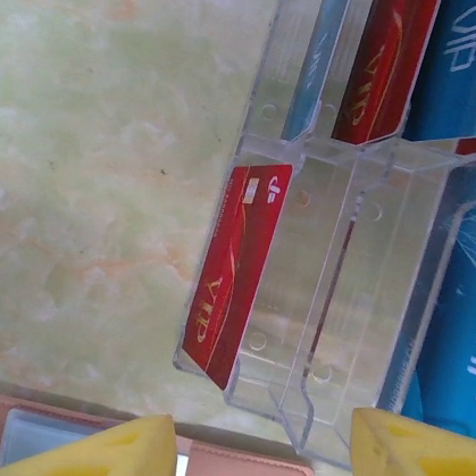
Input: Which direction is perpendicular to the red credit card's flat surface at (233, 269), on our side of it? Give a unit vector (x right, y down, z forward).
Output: (-0.85, -0.27, -0.45)
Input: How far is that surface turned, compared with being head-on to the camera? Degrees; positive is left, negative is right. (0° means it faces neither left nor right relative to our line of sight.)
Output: 62
